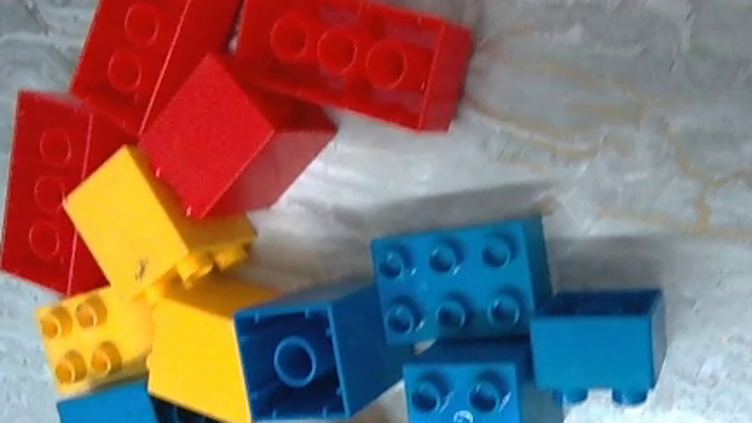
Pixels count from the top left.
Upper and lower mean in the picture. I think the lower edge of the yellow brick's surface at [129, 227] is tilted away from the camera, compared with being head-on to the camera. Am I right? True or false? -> true
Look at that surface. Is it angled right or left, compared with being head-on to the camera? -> left
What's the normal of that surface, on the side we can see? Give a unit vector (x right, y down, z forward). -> [-0.48, 0.12, -0.87]
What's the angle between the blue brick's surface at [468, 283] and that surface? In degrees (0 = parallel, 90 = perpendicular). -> 2°
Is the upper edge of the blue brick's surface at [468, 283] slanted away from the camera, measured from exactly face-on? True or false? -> false
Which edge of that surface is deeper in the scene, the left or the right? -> the left edge
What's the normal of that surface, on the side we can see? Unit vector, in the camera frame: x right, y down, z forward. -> [-0.49, 0.08, -0.87]
